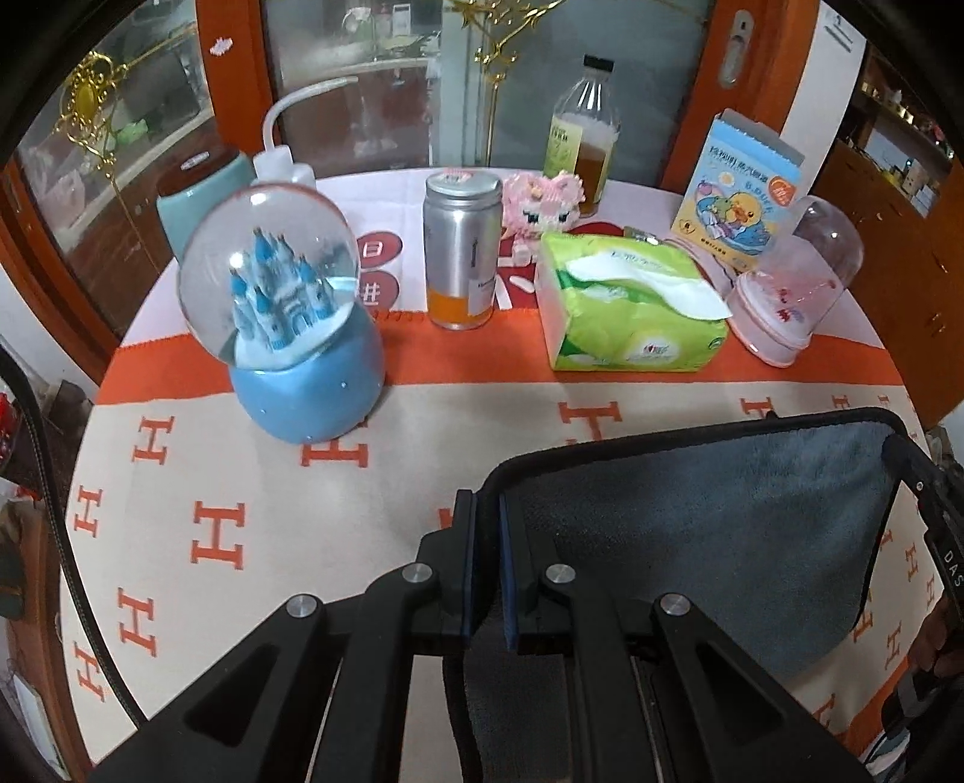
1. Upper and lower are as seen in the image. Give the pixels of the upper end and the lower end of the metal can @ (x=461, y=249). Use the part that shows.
(x=464, y=168) and (x=460, y=331)
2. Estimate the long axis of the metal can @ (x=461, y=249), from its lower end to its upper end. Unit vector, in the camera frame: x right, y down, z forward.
[0.05, -0.67, -0.74]
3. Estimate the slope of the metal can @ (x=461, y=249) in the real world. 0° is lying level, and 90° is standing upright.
81 deg.
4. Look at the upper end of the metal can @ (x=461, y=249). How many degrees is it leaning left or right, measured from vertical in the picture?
Right by 1 deg.
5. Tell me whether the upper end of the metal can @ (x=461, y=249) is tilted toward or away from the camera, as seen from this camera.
Toward.
